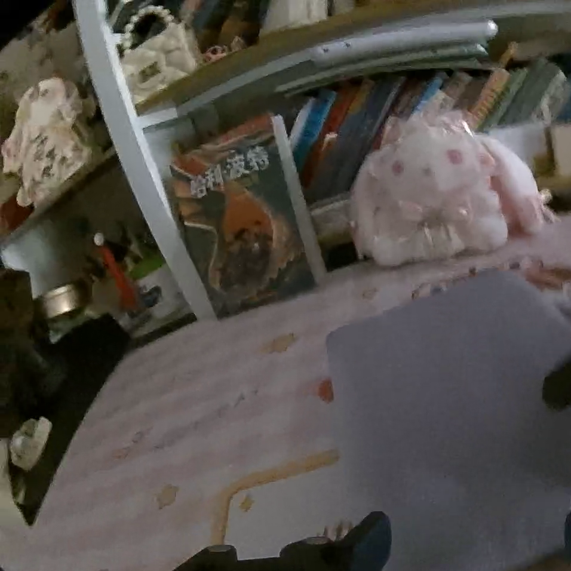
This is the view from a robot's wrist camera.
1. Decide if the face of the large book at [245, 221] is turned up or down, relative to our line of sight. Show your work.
Normal (right, down, forward): x=-0.43, y=0.28, z=-0.86
Result: down
